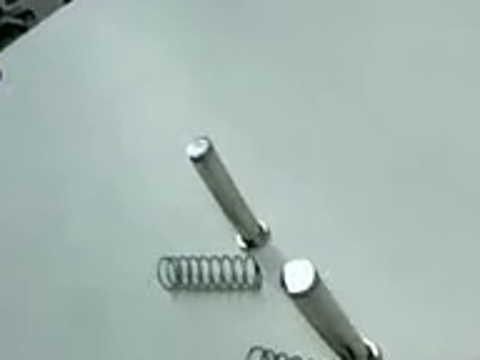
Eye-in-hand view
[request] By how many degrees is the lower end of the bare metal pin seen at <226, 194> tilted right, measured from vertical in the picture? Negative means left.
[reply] 32
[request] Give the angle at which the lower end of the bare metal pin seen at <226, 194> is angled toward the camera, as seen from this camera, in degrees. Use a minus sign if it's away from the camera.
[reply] -38
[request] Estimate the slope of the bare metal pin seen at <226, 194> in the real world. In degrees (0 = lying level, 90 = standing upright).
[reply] 89°
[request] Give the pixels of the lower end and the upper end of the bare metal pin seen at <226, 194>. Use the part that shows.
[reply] <261, 246> and <194, 140>
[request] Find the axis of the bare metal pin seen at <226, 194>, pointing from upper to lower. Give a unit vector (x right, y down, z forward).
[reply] [0.42, 0.68, 0.60]
